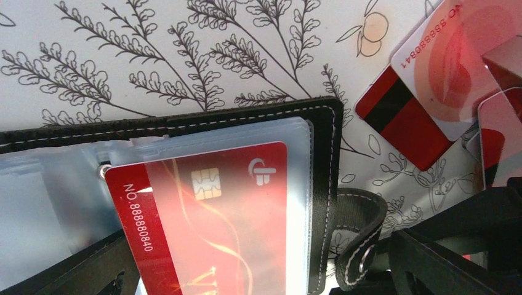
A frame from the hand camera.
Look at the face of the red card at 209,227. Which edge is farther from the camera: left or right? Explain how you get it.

Normal (right, down, forward): (0.29, 0.41, -0.86)
Result: Right.

